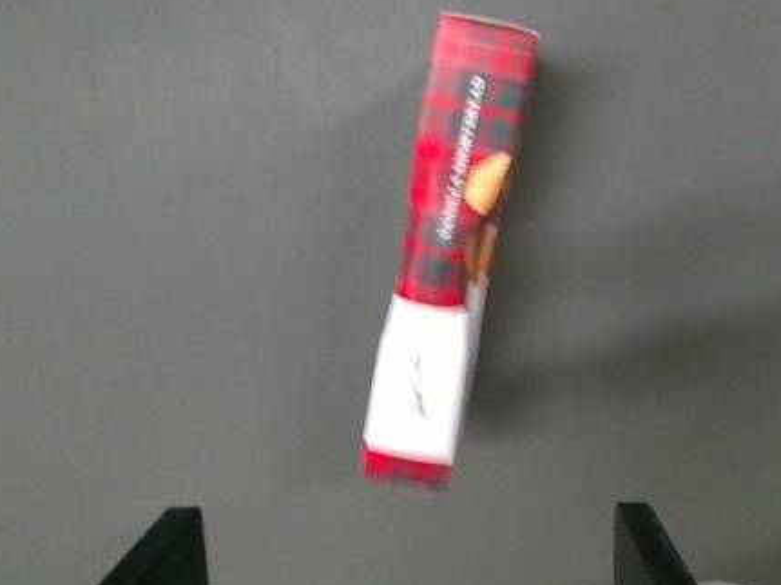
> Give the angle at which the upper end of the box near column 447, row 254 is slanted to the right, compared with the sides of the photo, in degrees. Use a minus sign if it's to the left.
11
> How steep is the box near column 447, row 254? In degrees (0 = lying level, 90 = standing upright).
2 degrees
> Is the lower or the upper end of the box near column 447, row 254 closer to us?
upper
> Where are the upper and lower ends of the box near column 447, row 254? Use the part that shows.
column 495, row 20 and column 401, row 482
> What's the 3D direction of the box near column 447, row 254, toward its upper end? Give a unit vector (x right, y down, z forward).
[0.17, -0.95, -0.28]
